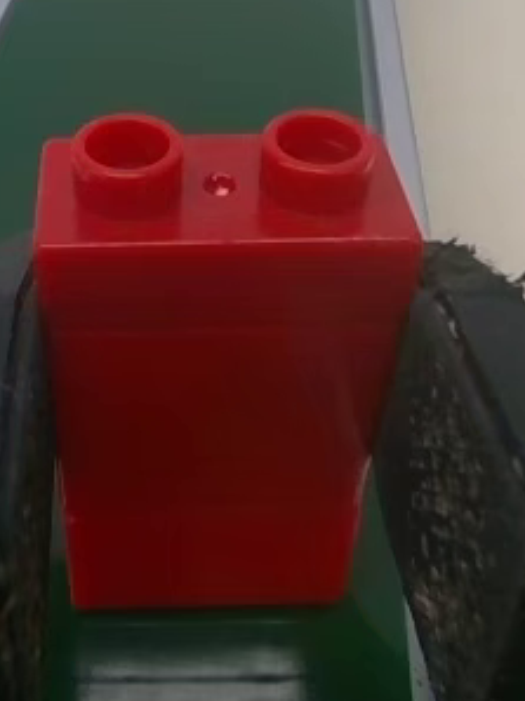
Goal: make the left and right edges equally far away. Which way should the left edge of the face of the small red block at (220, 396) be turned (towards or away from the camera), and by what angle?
turn it 6 degrees away from the camera
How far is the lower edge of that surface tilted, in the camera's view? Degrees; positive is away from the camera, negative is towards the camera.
47
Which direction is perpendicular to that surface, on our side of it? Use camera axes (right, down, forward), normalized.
[0.11, 0.70, -0.71]
